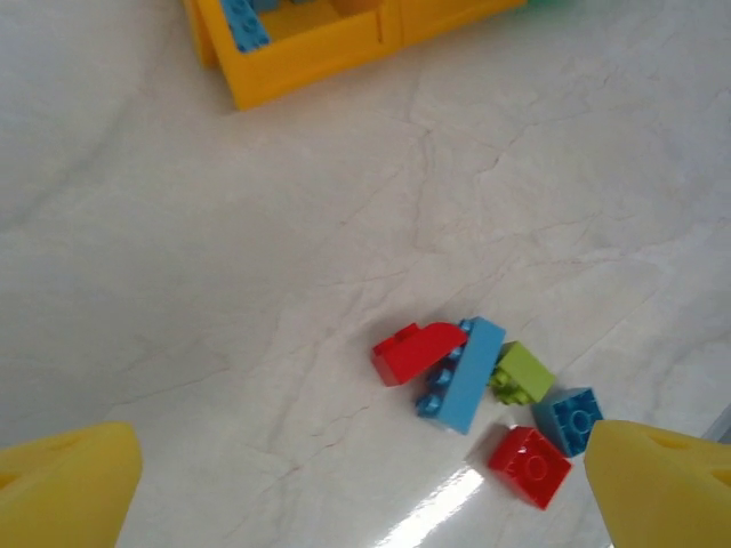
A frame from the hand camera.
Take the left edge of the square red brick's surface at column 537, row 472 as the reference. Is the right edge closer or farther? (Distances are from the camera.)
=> Farther
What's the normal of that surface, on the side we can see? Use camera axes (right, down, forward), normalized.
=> x=0.23, y=-0.32, z=-0.92
